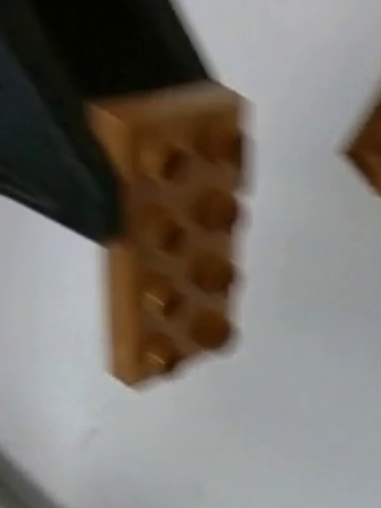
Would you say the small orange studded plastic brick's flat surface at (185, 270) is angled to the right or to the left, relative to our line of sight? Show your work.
Normal (right, down, forward): (0.49, 0.41, -0.77)
Result: to the right
